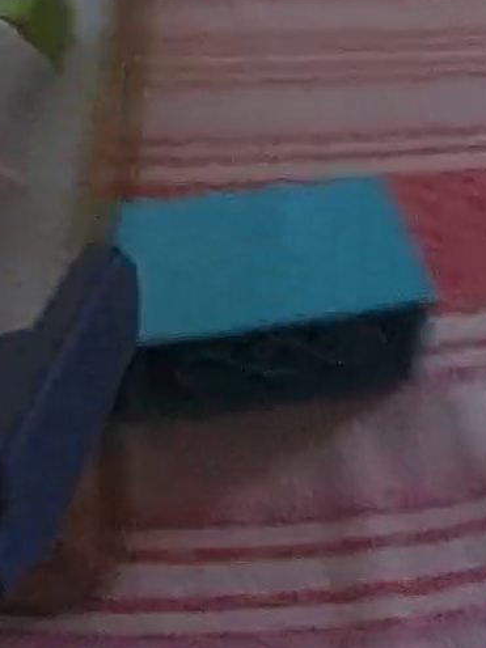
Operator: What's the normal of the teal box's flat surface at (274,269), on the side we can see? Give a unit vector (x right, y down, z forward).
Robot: x=-0.03, y=-0.58, z=-0.81
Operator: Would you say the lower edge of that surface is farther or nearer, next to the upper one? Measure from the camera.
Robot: nearer
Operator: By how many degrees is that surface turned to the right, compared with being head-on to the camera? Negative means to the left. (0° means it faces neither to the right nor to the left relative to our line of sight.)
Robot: 0
